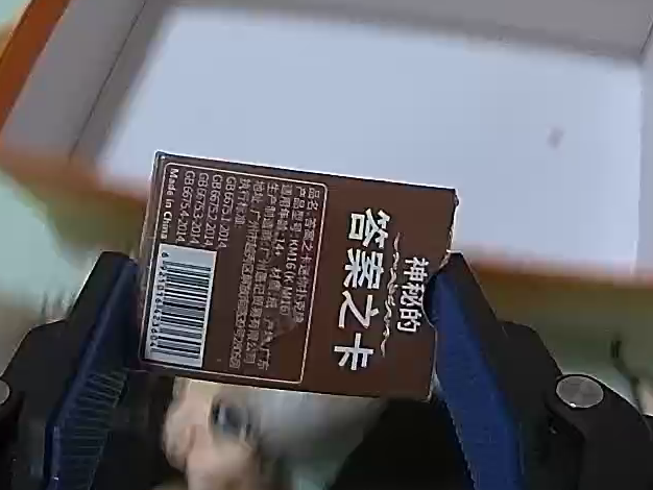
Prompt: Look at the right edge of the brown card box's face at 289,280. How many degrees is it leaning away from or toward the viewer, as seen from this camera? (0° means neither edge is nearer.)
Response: Away by 3°.

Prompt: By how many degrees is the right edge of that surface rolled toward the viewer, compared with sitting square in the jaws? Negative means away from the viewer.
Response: -2

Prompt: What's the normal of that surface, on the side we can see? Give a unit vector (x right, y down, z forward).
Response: [0.11, -0.04, -0.99]

